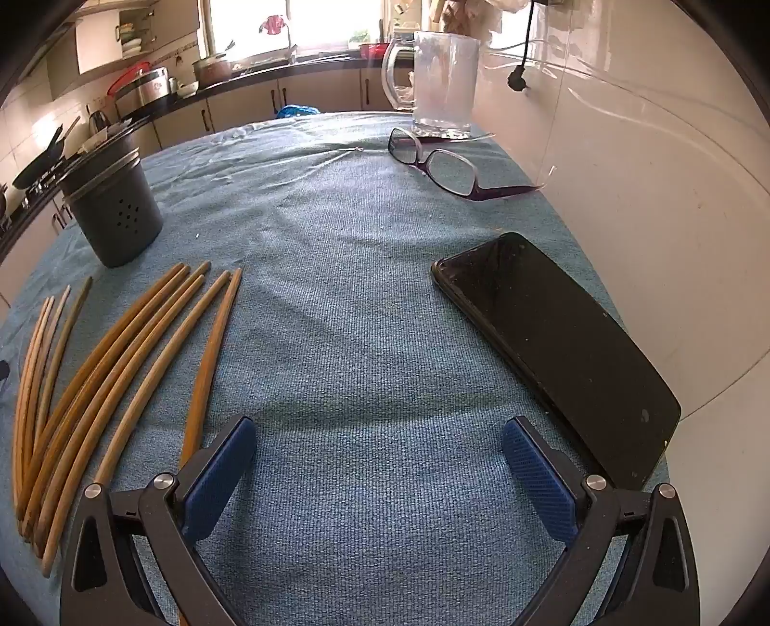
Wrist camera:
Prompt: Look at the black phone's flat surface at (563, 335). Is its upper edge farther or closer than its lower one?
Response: farther

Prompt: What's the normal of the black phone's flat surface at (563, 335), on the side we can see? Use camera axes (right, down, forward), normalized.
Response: (-0.03, -0.63, -0.78)

